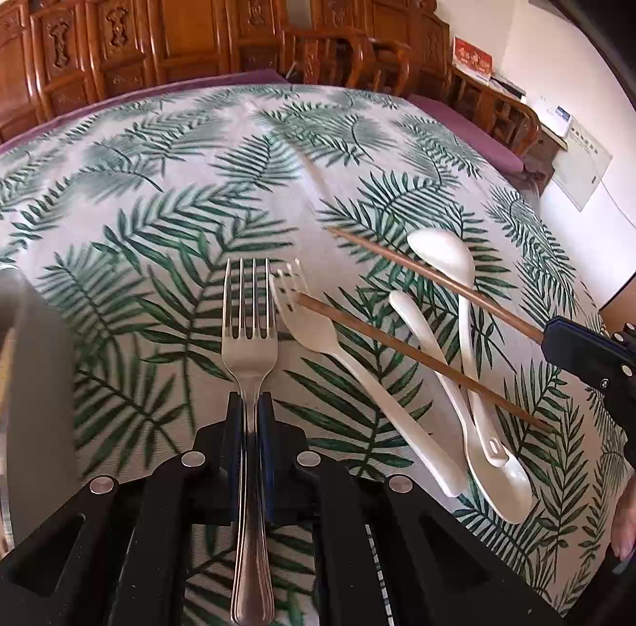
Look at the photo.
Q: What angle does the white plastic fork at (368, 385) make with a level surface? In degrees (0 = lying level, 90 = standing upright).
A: 3°
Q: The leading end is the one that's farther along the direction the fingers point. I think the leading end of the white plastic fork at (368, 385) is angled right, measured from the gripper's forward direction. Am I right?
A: No
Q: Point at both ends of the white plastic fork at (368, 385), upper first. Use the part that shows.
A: (264, 283) and (464, 490)
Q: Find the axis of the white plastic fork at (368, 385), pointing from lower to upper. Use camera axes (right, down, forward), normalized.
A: x=-0.70, y=-0.65, z=0.29
